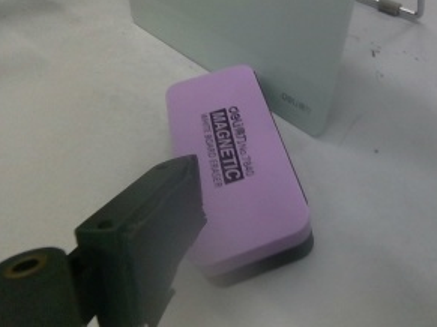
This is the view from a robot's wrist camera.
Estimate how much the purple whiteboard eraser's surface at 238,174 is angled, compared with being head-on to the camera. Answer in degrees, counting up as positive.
33
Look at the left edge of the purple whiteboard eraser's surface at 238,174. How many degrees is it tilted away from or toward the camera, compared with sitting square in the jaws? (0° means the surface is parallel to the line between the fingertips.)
4 degrees away
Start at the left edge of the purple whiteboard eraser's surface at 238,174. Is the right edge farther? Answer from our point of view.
no
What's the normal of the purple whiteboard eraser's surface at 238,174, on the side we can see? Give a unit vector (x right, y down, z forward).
x=-0.29, y=-0.56, z=-0.78
